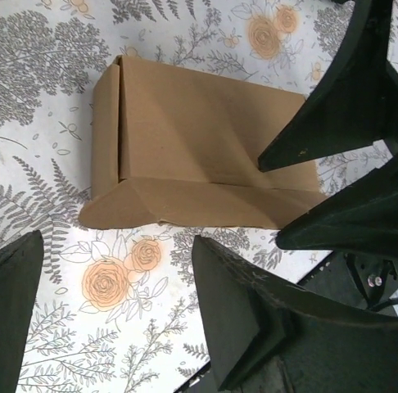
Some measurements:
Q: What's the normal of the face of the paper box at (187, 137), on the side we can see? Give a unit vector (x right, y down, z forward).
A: [0.55, -0.22, -0.80]
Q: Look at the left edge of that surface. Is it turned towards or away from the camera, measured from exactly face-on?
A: Towards
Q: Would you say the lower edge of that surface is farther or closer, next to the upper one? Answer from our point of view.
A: Closer
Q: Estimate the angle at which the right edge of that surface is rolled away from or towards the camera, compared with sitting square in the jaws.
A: 21 degrees away
